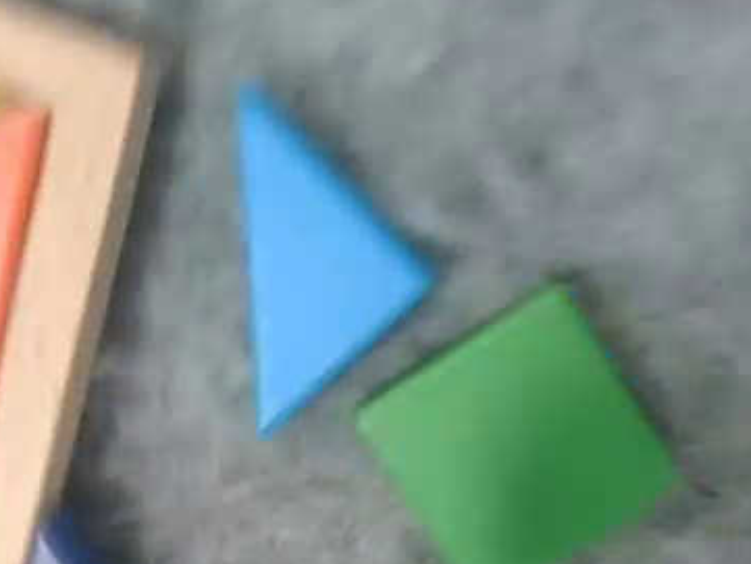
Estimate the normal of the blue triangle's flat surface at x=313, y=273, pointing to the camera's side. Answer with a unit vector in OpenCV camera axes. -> [-0.14, 0.12, -0.98]
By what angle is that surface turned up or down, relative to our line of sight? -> 6 deg down.
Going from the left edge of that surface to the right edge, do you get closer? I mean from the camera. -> Yes.
